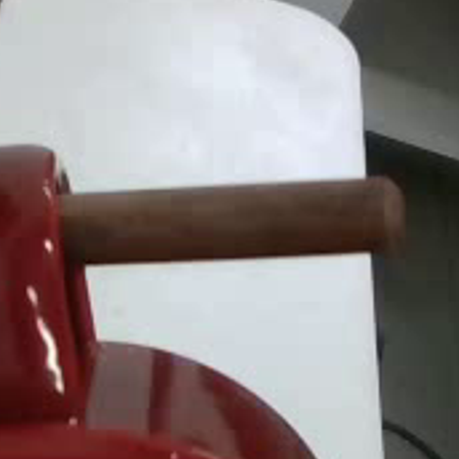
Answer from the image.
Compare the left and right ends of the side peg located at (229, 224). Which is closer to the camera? the right end
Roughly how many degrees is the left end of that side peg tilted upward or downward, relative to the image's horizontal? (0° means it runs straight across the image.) 4° downward
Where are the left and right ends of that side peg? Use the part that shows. (62, 234) and (401, 213)
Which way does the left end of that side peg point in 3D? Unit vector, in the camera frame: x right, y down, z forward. [-0.98, 0.05, 0.17]
